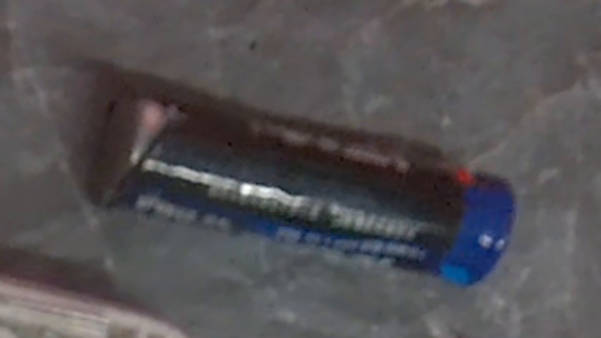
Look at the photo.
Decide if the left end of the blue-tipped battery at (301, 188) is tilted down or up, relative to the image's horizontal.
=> up
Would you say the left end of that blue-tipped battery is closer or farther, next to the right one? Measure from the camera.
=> closer
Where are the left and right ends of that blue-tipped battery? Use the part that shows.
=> (101, 143) and (509, 235)
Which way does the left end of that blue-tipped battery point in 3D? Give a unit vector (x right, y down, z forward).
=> x=-0.88, y=-0.22, z=-0.43
